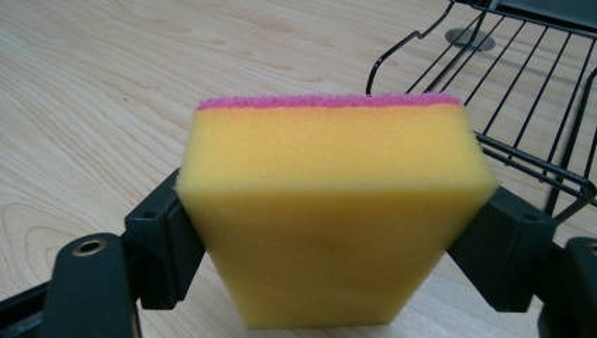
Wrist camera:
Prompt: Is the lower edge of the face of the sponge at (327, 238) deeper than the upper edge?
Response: Yes.

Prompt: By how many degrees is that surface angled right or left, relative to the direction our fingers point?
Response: Right by 2 degrees.

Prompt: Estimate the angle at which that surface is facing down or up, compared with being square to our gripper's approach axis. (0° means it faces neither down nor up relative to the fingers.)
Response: Down by 28 degrees.

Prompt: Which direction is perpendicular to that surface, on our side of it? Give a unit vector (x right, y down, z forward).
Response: [0.03, 0.72, -0.69]

